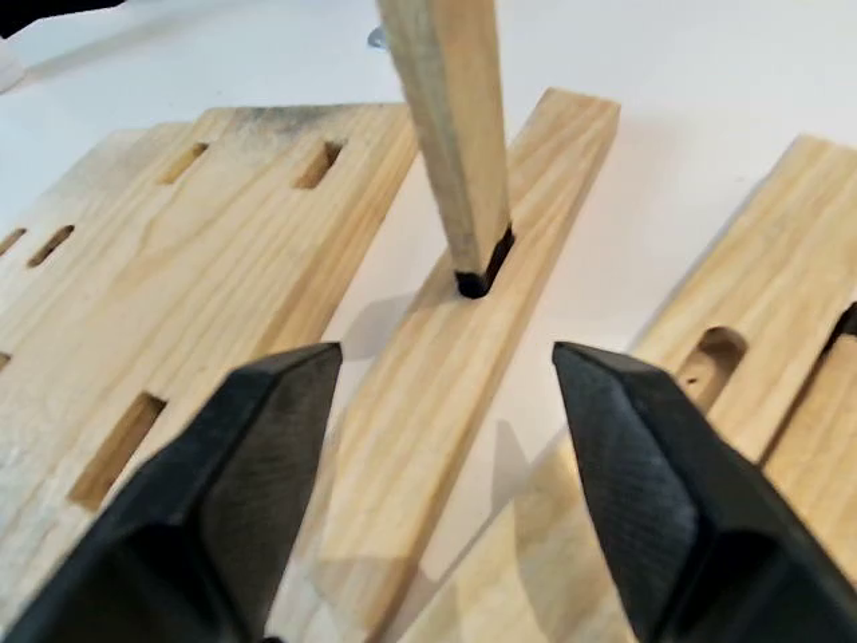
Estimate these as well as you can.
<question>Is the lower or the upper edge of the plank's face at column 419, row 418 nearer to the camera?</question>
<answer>Lower</answer>
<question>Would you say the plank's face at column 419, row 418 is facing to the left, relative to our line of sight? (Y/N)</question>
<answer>Y</answer>
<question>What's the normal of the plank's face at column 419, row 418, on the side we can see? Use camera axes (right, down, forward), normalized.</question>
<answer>(-0.23, -0.54, -0.81)</answer>
